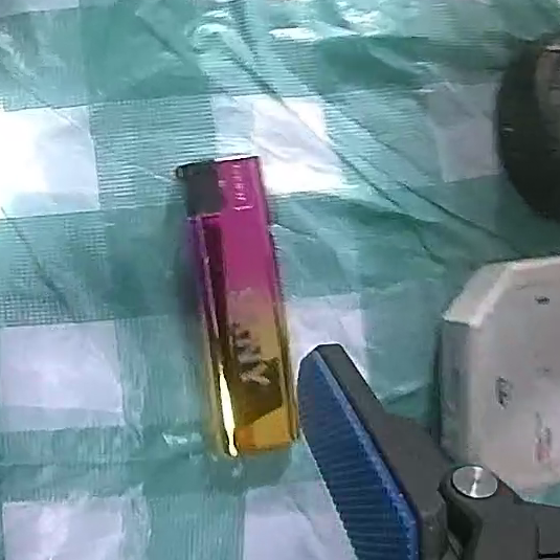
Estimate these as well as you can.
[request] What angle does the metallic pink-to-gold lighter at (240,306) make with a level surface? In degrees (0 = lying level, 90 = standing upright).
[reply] 0 deg
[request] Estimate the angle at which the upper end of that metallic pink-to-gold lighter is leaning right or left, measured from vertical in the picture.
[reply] 7 deg left
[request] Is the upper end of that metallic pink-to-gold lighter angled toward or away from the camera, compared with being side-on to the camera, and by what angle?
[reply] 6 deg toward
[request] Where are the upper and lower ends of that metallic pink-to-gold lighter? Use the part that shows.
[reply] (219,158) and (257,453)
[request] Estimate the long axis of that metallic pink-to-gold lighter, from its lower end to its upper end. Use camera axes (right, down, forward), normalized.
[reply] x=-0.14, y=-0.99, z=-0.06
